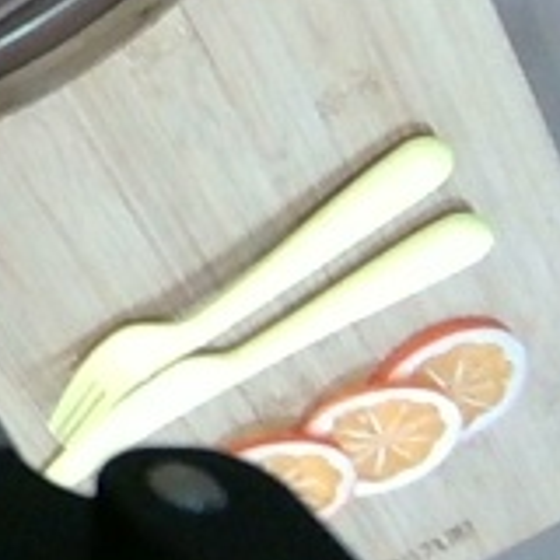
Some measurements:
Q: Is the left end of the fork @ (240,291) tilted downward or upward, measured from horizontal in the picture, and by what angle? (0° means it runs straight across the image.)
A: 33 degrees down
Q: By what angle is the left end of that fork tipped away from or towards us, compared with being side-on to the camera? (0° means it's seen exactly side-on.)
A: 0 degrees
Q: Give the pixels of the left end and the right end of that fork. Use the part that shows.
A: (42,420) and (454,153)
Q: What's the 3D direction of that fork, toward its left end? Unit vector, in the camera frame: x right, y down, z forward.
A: (-0.80, 0.60, -0.02)
